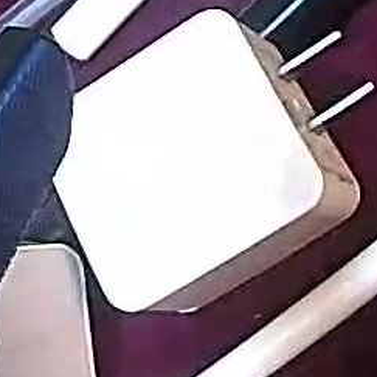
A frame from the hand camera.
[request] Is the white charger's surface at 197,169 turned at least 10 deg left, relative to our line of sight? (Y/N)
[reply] Y
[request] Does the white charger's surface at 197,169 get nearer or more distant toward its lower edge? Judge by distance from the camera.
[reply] Nearer.
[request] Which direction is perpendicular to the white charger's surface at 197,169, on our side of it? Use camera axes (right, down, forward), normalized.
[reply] (-0.46, -0.12, -0.88)
